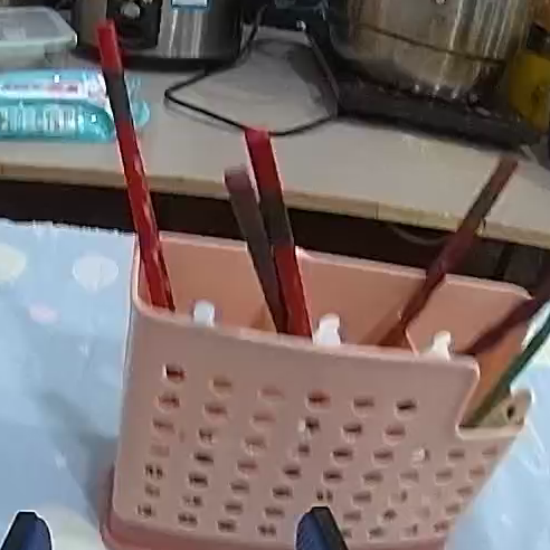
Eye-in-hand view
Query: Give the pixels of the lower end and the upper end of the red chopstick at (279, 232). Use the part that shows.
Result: (302, 338) and (254, 127)
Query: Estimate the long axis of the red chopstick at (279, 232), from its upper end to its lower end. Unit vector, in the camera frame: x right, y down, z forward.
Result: [0.18, 0.78, 0.60]
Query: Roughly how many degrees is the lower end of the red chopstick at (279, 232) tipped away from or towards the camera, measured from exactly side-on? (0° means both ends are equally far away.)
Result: Away by 34°
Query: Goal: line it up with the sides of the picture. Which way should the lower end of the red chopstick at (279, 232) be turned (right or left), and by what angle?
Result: Turn it left by 13°
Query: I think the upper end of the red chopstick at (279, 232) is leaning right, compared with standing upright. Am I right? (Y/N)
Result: N
